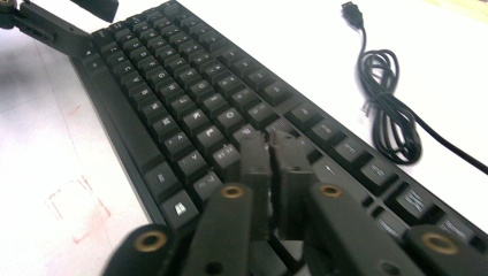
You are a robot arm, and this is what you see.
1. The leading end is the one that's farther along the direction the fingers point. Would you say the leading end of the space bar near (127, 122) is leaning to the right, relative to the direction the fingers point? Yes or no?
No
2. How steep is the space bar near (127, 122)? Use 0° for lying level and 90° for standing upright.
1°
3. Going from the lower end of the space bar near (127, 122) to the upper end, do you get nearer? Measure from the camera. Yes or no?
No
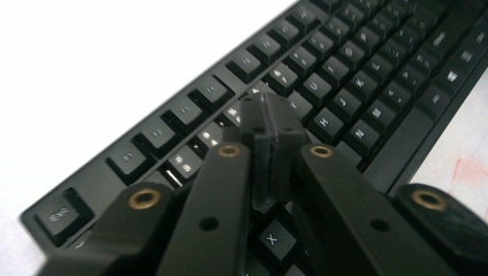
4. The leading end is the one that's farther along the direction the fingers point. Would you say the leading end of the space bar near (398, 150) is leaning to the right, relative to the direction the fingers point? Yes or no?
Yes
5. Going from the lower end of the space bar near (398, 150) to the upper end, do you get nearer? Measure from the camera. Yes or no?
No
